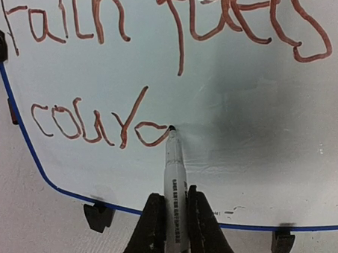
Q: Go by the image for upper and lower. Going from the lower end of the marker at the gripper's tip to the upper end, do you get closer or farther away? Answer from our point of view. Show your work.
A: Ends: upper (173, 126); lower (177, 252)
Axis, lower to upper (right, down, forward): x=0.00, y=-0.55, z=0.84
Result: Farther away.
